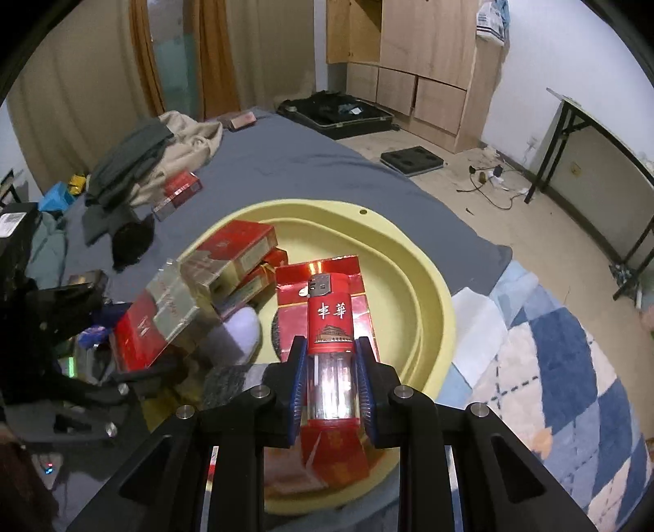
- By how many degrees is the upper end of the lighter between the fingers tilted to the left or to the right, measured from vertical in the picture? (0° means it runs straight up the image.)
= 0 degrees
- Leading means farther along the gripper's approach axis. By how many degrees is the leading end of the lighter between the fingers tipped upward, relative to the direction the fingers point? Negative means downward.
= 46
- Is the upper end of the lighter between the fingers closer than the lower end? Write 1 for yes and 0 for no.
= 0
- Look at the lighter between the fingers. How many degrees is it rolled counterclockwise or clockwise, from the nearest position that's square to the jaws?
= 0 degrees
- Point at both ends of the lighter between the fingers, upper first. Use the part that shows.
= column 329, row 273 and column 330, row 427
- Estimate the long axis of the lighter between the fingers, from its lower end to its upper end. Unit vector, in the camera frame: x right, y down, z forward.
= (0.00, -0.84, 0.53)
